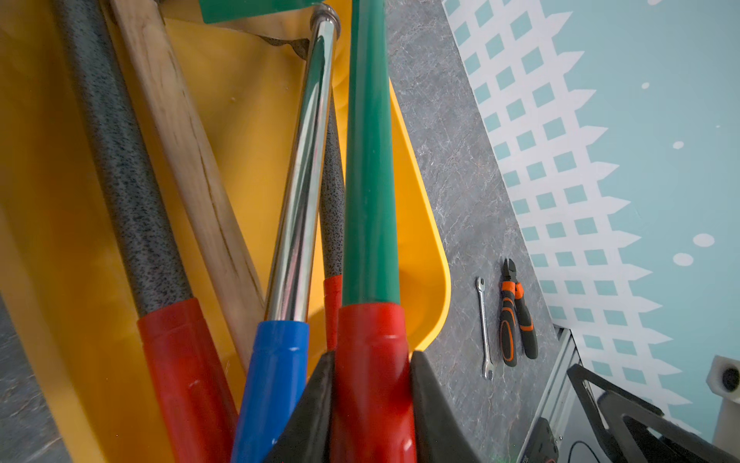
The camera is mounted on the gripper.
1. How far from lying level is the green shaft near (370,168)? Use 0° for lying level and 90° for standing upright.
9 deg
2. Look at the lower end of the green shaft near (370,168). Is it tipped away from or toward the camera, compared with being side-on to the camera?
Toward
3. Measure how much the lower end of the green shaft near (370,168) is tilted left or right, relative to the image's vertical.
0 deg
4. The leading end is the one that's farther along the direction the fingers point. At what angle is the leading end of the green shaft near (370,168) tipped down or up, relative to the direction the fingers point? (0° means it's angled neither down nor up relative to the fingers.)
39 deg up
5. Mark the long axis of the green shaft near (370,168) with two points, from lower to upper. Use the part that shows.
(371,305) and (370,0)
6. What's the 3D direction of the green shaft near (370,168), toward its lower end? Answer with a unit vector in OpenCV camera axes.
(0.00, 0.92, -0.39)
